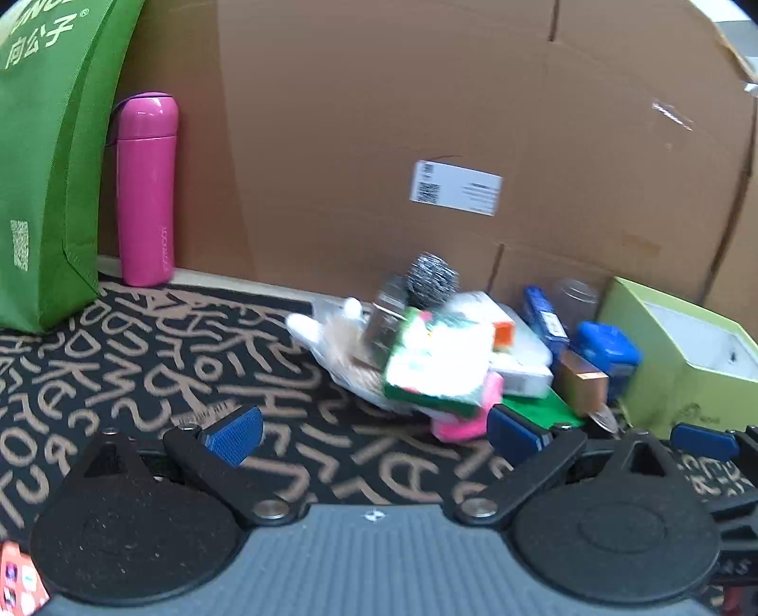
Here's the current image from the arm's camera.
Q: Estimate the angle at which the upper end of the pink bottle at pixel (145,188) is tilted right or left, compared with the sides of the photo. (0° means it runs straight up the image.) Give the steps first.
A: Ends: upper (148,92); lower (153,285)
Result: 2 degrees left.
